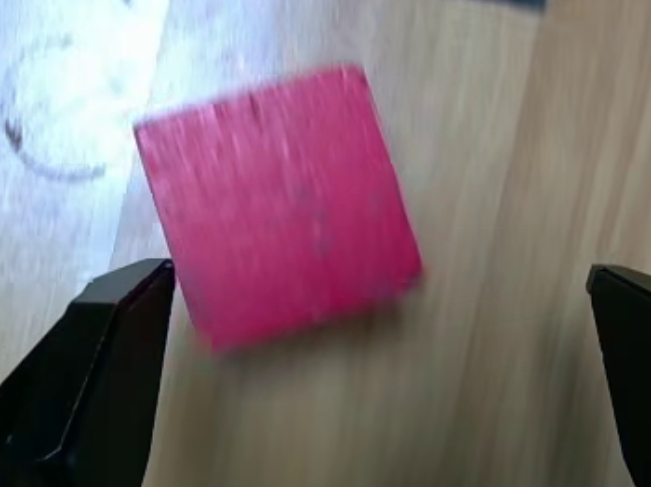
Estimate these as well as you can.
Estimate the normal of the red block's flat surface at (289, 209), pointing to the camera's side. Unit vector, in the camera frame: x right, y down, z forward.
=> x=0.06, y=-0.01, z=-1.00
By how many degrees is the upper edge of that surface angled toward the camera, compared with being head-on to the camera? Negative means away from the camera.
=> -3
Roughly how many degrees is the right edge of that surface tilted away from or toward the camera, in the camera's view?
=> 1 degree away.
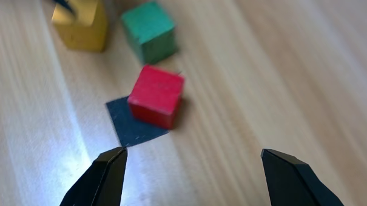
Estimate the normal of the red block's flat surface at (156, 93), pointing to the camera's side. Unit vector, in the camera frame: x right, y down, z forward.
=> x=0.06, y=-0.44, z=-0.90
